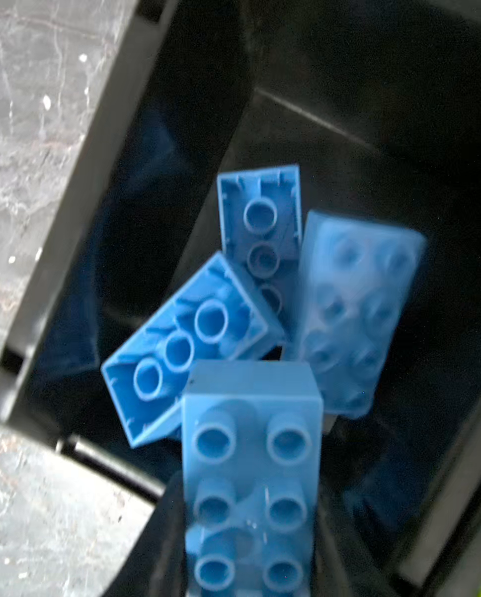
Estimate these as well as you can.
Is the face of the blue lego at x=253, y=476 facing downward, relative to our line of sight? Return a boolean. True
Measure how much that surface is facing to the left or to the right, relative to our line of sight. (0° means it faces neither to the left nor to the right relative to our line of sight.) 0 degrees.
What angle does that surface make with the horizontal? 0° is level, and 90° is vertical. 8 degrees.
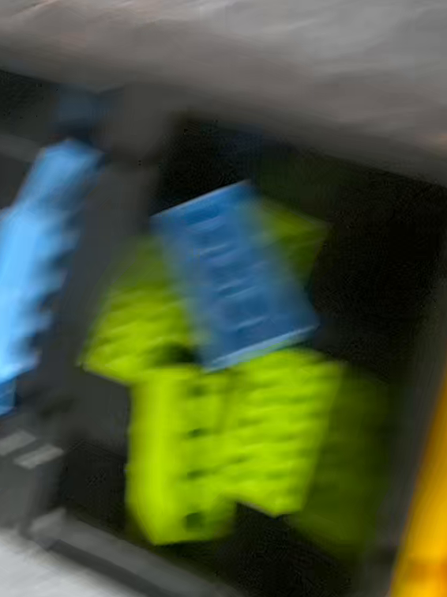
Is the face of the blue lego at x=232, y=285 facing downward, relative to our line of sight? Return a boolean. False
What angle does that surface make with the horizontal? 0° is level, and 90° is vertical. 13 degrees.
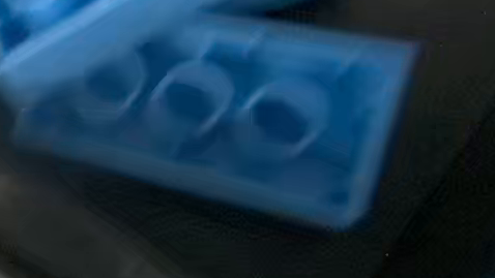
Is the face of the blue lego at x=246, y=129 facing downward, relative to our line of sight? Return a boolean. False
